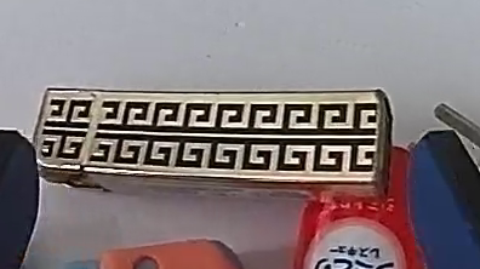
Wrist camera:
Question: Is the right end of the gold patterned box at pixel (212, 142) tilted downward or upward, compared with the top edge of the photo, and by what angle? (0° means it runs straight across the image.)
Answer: 1° downward

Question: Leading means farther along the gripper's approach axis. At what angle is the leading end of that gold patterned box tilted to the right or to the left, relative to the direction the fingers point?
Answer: 72° to the left

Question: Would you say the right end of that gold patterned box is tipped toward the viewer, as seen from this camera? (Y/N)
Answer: Y

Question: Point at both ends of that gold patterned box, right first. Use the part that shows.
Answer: (391, 141) and (34, 135)

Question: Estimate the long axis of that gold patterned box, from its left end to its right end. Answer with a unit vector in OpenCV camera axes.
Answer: x=0.95, y=0.01, z=-0.32

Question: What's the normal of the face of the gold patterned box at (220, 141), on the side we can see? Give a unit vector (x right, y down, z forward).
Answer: x=-0.29, y=-0.36, z=-0.89

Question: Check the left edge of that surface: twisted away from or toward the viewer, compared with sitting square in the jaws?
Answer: away from the viewer

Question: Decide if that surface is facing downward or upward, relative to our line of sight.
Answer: upward

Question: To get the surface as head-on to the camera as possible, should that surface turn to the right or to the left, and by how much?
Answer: turn it 20° to the right

